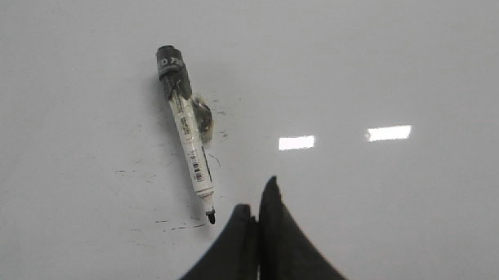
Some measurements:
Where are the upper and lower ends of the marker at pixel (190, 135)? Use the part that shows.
(165, 45) and (213, 223)
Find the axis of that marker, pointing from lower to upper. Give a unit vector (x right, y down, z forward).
x=-0.26, y=-0.97, z=0.02
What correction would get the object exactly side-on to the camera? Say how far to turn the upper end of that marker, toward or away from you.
turn it 4° toward me
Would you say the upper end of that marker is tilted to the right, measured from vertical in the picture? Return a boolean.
false
